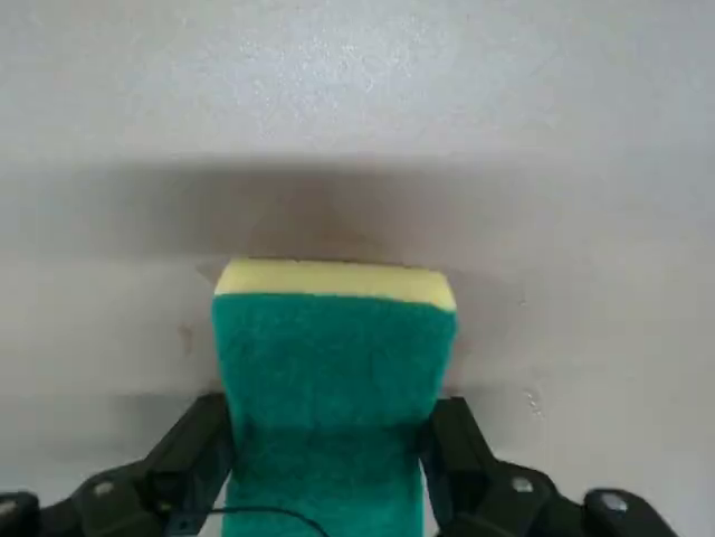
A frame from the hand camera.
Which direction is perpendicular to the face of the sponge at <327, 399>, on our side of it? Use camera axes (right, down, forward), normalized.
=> (0.04, 0.25, -0.97)
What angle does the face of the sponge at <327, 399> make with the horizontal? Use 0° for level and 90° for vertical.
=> 2°.
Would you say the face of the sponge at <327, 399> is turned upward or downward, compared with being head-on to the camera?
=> Down.
